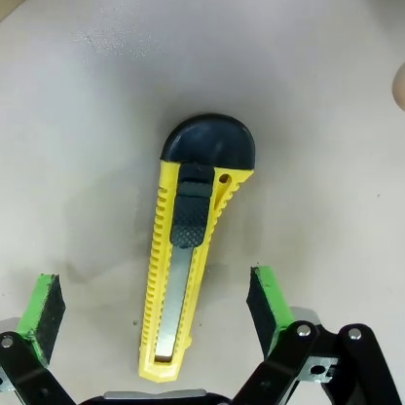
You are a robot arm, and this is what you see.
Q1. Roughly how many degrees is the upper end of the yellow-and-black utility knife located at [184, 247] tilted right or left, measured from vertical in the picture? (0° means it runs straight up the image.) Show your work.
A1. Ends: upper [211, 112]; lower [151, 380]
Result: 13 deg right.

